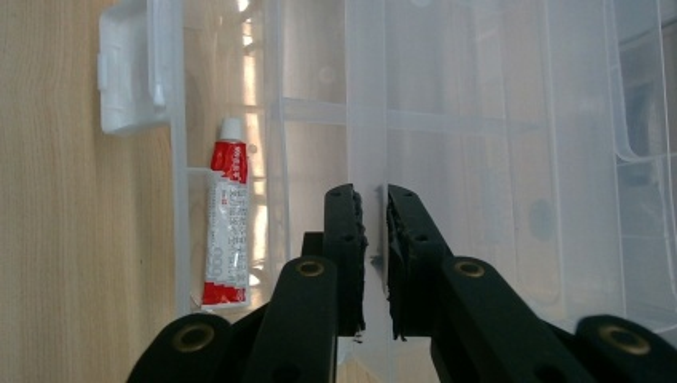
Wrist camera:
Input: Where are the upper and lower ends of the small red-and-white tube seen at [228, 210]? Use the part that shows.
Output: [230, 118] and [226, 306]
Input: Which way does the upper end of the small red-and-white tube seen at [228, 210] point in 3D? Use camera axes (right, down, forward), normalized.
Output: x=0.02, y=-1.00, z=0.00
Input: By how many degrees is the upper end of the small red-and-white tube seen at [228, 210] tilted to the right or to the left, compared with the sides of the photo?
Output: Right by 1 degree
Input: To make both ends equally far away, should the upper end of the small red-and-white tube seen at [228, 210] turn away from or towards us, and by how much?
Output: Turn it away from us by 4 degrees
